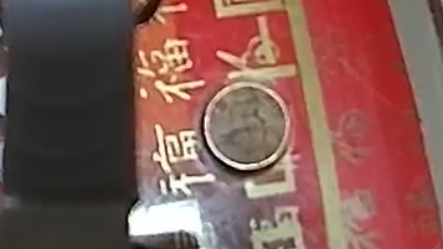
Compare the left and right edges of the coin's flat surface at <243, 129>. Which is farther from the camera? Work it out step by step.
Normal (right, down, forward): (0.16, -0.24, -0.96)
Result: The right edge.
